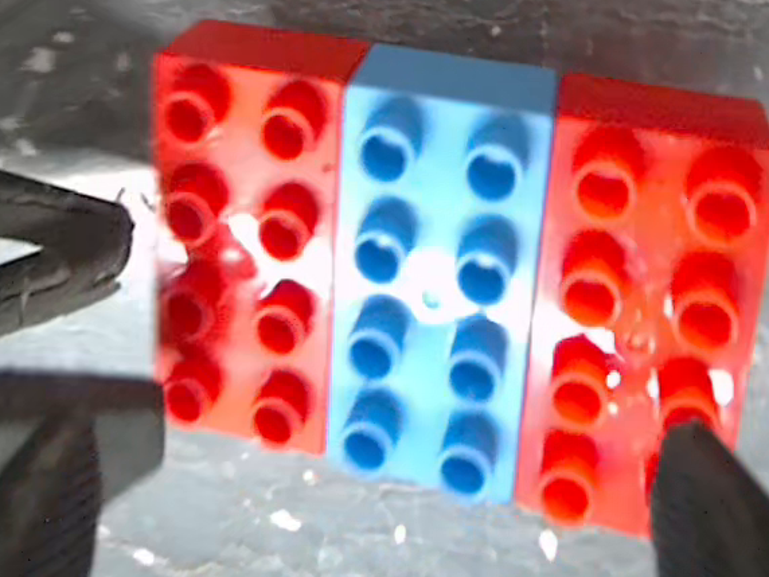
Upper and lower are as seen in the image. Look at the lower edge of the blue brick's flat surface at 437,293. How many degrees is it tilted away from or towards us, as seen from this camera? 30° away from us
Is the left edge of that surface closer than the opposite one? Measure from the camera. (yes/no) no
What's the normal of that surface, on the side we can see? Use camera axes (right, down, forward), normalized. (-0.21, 0.49, -0.84)
